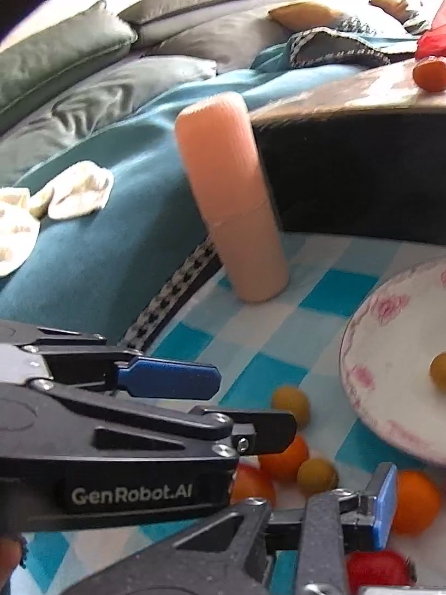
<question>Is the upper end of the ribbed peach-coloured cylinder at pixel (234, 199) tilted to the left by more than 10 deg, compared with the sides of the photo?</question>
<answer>Yes.</answer>
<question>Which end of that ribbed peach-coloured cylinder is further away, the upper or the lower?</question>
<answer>Lower.</answer>
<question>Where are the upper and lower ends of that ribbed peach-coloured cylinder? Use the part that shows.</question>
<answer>(204, 100) and (271, 299)</answer>
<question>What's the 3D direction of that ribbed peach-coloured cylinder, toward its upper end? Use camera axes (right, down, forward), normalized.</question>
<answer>(-0.40, -0.75, -0.54)</answer>
